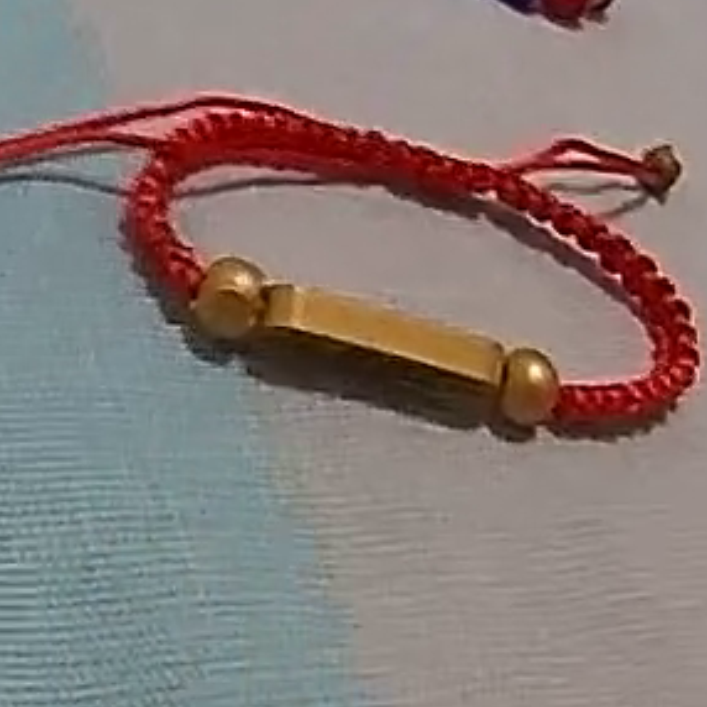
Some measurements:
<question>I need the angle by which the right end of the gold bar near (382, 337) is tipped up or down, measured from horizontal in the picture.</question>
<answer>17 degrees down.</answer>
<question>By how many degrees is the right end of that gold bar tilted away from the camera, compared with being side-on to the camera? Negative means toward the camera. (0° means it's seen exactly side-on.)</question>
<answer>22</answer>
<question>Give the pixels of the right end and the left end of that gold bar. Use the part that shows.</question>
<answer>(504, 376) and (260, 300)</answer>
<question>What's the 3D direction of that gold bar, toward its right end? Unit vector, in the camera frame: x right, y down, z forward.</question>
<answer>(0.90, 0.25, 0.36)</answer>
